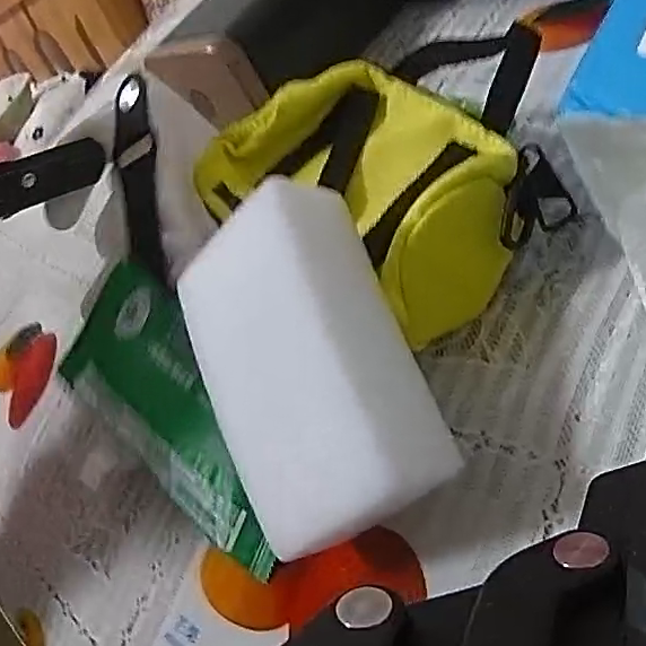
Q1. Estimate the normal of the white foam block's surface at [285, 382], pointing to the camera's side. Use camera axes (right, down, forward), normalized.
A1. (-0.61, -0.07, -0.79)

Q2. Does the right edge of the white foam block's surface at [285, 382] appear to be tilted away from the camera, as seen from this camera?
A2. no

